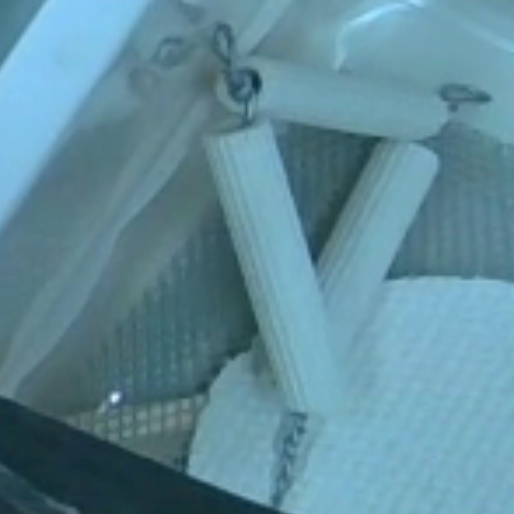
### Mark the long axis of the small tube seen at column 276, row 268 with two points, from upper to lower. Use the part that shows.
column 234, row 128 and column 320, row 414

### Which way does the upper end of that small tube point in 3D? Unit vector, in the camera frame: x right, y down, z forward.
(-0.20, -0.87, -0.46)

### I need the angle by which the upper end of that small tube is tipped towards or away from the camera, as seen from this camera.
Towards by 28°

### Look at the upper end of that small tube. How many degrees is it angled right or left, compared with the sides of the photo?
Left by 17°

